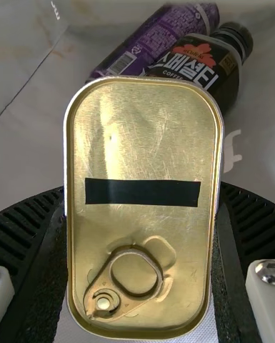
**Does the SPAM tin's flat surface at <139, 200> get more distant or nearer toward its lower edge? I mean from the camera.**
more distant

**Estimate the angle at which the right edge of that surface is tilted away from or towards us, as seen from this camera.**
towards us by 3°

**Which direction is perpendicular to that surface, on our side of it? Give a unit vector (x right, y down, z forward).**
x=-0.05, y=0.08, z=-0.99

